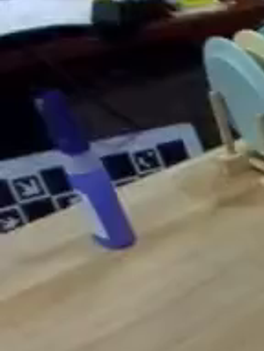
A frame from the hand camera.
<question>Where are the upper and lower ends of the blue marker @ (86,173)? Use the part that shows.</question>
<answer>(47,92) and (123,248)</answer>
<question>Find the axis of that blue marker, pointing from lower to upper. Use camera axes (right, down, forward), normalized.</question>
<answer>x=-0.31, y=-0.90, z=-0.30</answer>
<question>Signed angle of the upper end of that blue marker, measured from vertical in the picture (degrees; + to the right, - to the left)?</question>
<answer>-26</answer>
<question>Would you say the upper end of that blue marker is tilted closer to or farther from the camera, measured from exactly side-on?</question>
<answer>Closer.</answer>
